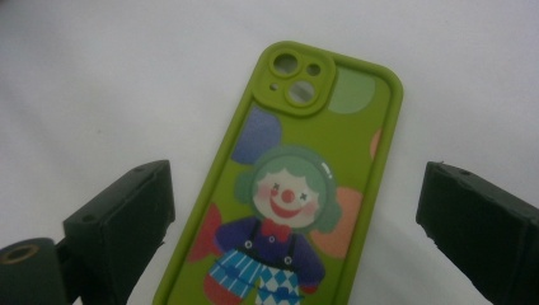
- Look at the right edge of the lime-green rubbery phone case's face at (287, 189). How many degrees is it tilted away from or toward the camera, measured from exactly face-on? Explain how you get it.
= Normal (right, down, forward): x=-0.07, y=-0.30, z=-0.95
Result: 0 deg.
